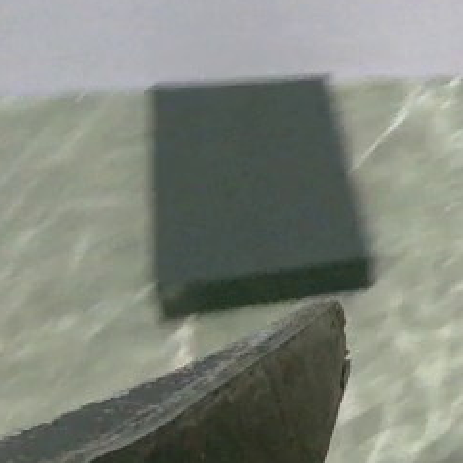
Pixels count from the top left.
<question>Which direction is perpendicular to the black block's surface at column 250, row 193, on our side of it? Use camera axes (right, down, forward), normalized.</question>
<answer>[-0.11, -0.70, -0.71]</answer>
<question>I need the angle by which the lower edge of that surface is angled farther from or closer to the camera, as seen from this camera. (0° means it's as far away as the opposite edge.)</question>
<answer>47 degrees closer</answer>
